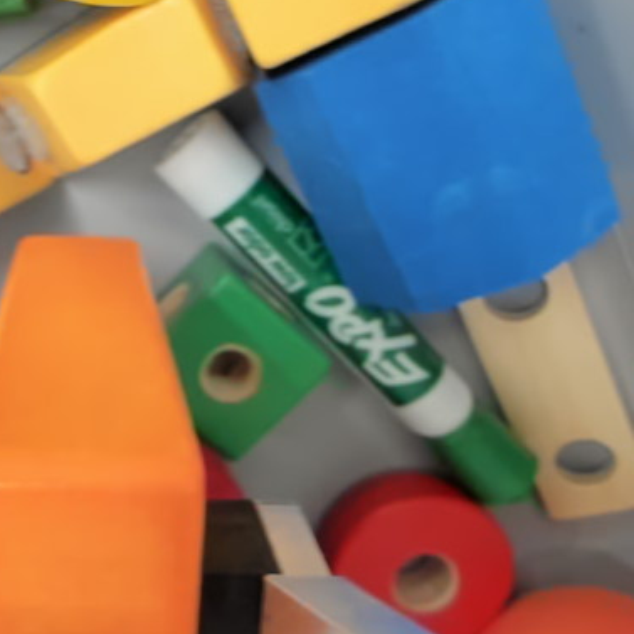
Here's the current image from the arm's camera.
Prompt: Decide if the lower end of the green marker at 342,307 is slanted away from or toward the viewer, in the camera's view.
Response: away

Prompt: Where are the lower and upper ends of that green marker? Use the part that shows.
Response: 521,502 and 183,133

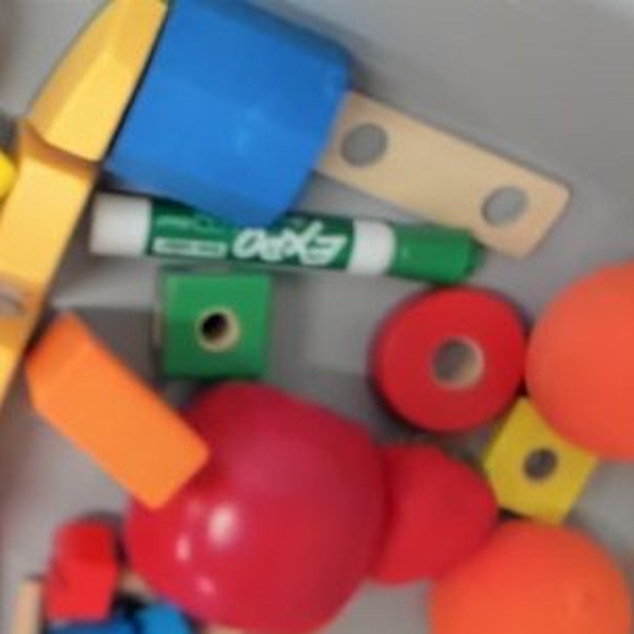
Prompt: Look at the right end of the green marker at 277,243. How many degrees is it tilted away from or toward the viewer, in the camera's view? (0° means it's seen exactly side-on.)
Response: 15° away

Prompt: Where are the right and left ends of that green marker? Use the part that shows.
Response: 479,259 and 91,227

